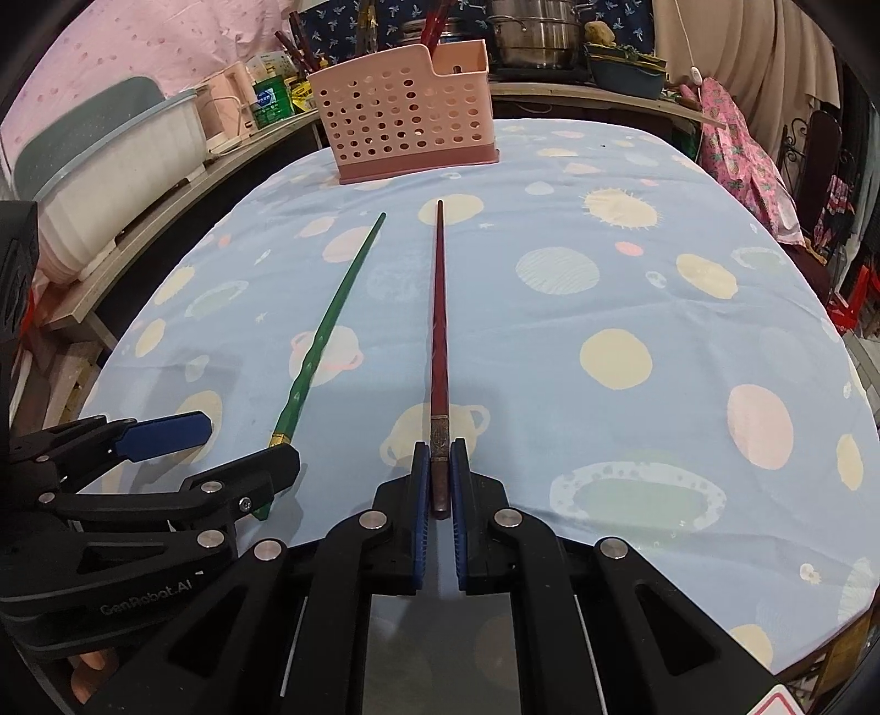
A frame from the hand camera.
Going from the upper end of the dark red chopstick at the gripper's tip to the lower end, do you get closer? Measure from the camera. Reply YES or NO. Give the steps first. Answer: Ends: lower [439, 518]; upper [439, 201]
Axis, upper to lower (right, down, forward): [0.00, 0.76, -0.65]
Result: YES
